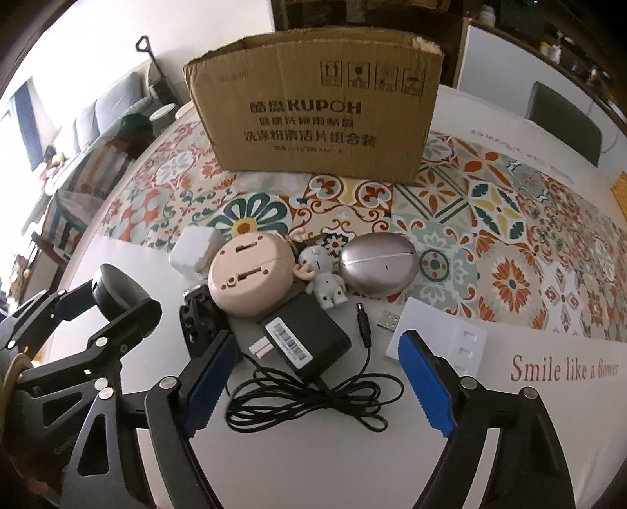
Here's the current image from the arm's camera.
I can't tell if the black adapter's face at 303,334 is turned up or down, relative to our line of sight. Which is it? up
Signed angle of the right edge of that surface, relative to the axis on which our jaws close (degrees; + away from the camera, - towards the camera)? -4
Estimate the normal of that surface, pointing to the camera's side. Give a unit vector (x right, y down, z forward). [-0.09, -0.63, -0.77]
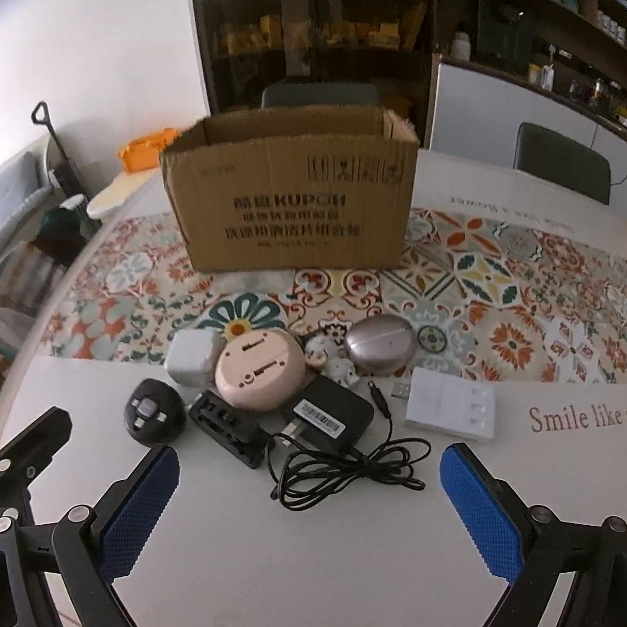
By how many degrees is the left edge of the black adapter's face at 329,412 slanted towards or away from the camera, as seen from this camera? away from the camera by 2°
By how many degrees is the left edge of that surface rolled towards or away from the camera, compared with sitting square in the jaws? away from the camera by 5°
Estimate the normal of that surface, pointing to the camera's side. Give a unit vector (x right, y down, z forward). [-0.07, -0.75, -0.65]
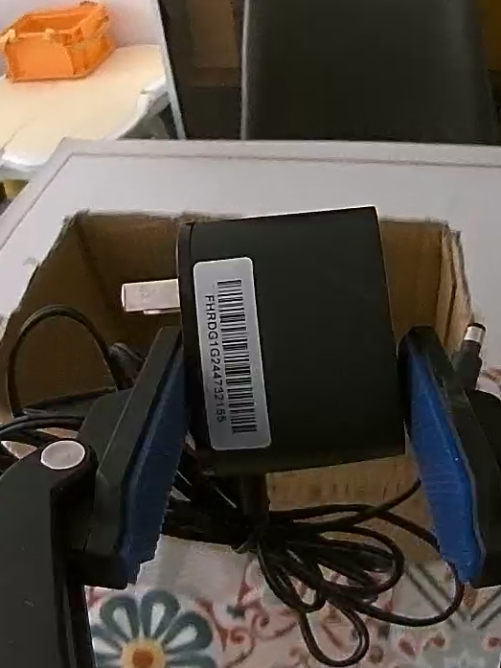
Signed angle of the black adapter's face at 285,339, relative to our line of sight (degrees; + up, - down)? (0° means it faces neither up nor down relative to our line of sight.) 11
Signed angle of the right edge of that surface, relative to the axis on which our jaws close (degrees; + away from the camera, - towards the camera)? -6
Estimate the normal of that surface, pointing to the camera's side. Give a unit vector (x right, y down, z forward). [-0.17, -0.21, -0.96]
